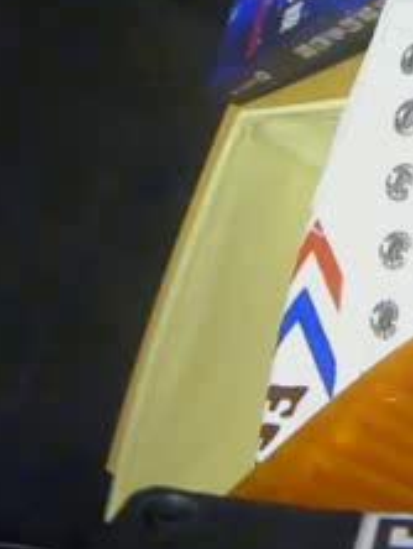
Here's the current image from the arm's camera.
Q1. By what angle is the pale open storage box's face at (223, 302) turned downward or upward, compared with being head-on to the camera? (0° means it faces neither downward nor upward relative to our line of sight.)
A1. 6 degrees down.

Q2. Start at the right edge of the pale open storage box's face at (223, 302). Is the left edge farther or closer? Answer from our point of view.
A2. Closer.

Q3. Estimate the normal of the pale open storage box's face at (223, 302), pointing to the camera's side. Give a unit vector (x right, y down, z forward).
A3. x=0.51, y=0.07, z=-0.85

